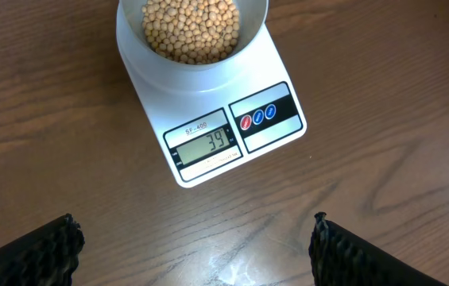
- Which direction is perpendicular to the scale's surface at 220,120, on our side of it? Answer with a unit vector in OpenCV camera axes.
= (0.23, 0.03, -0.97)
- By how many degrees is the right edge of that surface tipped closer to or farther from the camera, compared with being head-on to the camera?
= Farther from the camera by 12 deg
